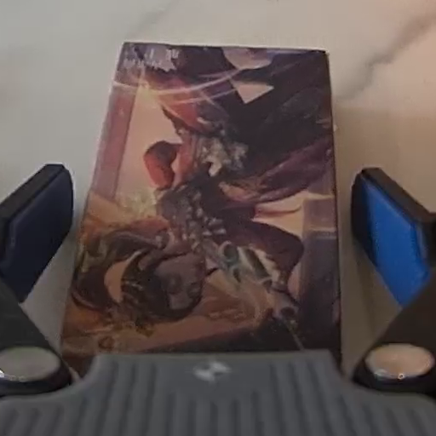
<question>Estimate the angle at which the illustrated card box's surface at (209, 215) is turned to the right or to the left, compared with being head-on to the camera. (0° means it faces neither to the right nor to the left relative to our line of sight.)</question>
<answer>1 degree left</answer>
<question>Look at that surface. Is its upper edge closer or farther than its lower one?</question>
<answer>Farther</answer>
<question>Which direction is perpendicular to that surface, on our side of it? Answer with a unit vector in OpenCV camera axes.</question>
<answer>[-0.01, -0.48, -0.88]</answer>
